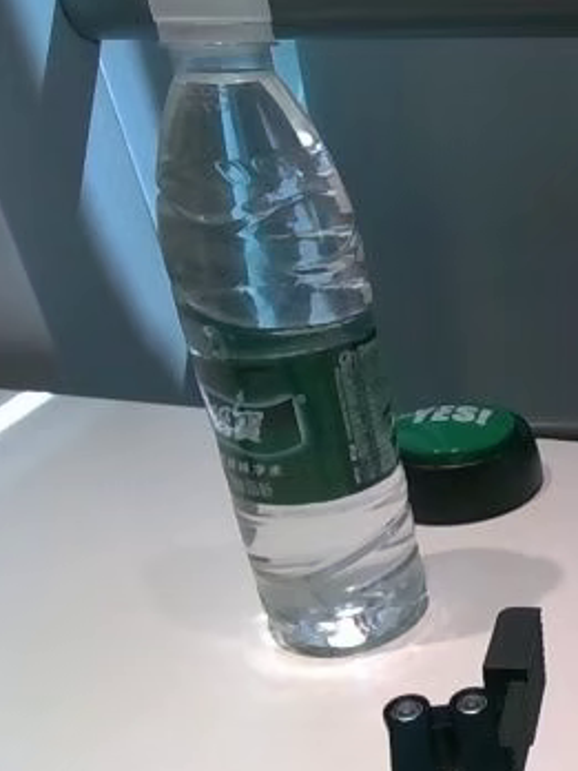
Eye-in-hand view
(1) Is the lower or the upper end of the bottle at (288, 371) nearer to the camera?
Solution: Upper
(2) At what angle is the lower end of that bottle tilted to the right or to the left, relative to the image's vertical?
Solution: 15 degrees right
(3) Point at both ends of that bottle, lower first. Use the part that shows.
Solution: (362, 649) and (203, 46)
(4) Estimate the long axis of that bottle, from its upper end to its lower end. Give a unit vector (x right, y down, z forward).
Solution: [0.21, 0.94, 0.28]
